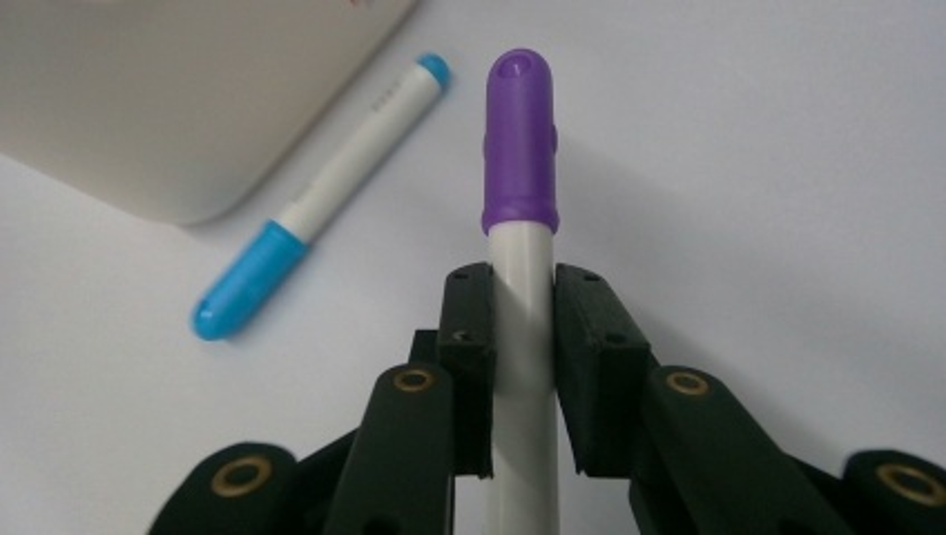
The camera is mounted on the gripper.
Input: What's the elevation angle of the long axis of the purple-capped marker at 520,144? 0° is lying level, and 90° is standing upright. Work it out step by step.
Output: Ends: lower 522,231; upper 517,49
Axis, upper to lower (right, down, forward): (0.01, 0.98, -0.20)
Up: (-0.18, -0.33, -0.93)
Result: 8 deg
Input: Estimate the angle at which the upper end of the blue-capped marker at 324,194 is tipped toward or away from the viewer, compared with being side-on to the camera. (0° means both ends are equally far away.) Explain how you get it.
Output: Ends: upper 442,61; lower 200,336
Axis, lower to upper (right, down, forward): (0.61, -0.78, 0.17)
Result: away by 6 deg
